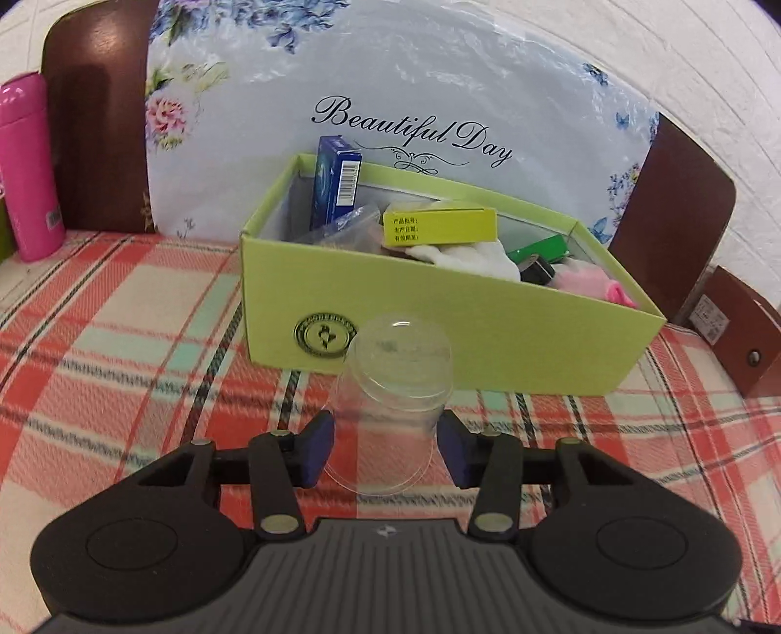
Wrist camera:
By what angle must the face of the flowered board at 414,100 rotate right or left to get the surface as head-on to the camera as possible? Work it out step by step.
Normal (right, down, forward): x=0.07, y=0.61, z=-0.79
Result: turn it left by 8°
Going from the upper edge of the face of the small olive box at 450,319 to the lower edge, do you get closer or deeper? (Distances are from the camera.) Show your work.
Normal (right, down, forward): x=0.05, y=0.67, z=-0.74
Result: deeper
